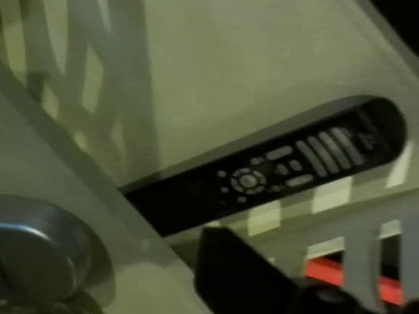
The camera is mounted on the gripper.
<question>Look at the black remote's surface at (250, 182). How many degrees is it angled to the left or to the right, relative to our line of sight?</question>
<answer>14° to the left.</answer>
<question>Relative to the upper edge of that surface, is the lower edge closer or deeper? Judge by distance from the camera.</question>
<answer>Deeper.</answer>
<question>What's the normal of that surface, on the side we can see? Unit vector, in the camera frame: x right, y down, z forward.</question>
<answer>[-0.25, 0.51, -0.82]</answer>
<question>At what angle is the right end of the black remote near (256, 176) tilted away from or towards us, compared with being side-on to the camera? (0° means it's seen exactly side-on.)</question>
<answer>26° towards us.</answer>
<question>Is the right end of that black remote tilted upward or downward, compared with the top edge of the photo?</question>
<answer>Upward.</answer>
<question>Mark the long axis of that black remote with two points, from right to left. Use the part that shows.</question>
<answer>(406, 124) and (135, 217)</answer>
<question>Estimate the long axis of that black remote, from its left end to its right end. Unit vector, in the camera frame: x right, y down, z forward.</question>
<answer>[0.81, -0.35, -0.46]</answer>
